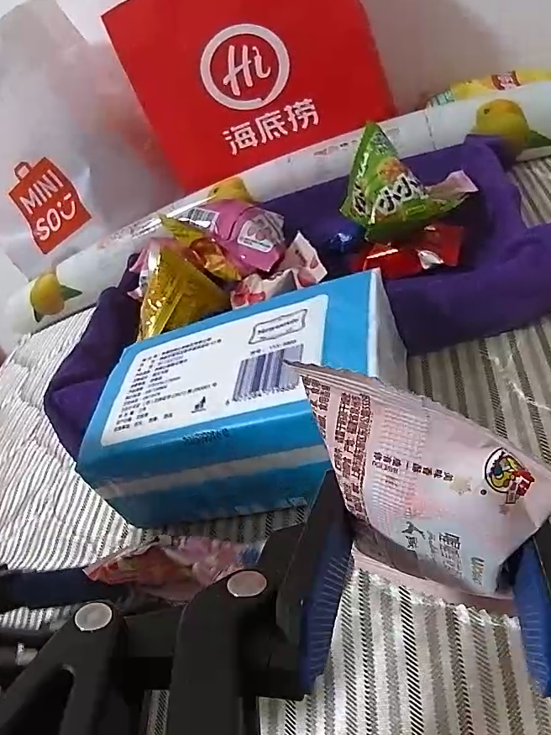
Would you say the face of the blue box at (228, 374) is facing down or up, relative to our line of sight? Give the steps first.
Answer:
Normal (right, down, forward): x=-0.44, y=-0.67, z=-0.59
Result: Up
